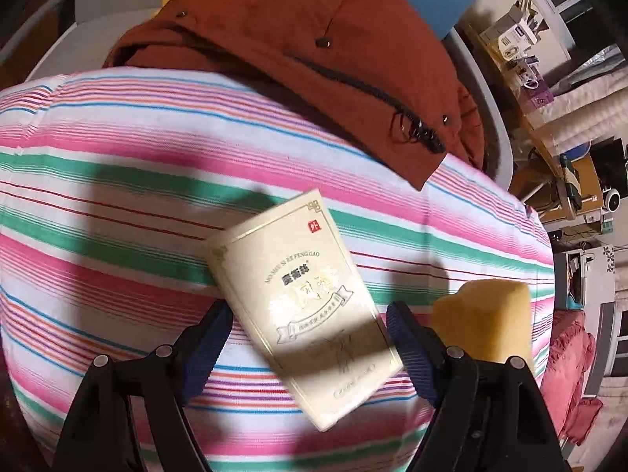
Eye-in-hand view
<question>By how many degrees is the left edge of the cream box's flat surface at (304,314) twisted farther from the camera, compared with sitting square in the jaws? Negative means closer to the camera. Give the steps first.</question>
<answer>Normal (right, down, forward): (0.35, -0.12, -0.93)
Line between the fingertips: (1.00, 0.01, 0.03)
Result: -19</answer>
